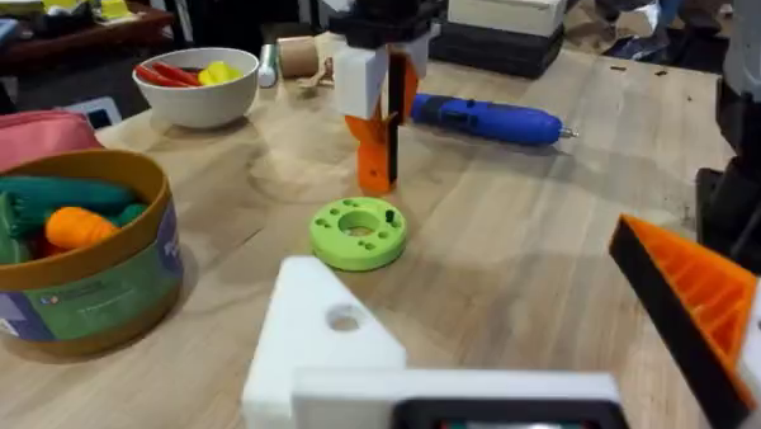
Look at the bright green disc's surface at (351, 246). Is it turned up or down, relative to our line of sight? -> up
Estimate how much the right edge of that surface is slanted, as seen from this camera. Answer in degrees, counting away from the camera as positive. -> -4
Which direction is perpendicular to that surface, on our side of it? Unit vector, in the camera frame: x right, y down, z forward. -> x=0.00, y=-0.79, z=-0.62
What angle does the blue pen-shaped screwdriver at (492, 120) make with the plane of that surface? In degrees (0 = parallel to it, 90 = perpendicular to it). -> 2°
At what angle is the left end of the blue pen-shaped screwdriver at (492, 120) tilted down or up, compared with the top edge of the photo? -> 10° up
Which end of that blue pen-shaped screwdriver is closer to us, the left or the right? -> right
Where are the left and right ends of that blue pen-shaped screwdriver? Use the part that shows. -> (412, 106) and (577, 135)
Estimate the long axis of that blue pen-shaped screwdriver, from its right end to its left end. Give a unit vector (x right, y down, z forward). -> x=-0.90, y=-0.24, z=0.37
